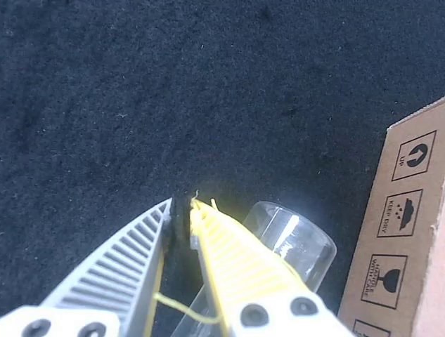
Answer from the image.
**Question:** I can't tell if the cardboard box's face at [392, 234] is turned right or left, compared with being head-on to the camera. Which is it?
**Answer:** left

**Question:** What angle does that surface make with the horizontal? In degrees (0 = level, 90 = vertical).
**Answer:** 87°

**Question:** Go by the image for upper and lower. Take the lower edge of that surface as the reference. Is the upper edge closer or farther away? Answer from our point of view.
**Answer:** farther away

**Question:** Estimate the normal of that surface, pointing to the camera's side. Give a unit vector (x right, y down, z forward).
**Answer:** (-0.92, -0.40, -0.03)

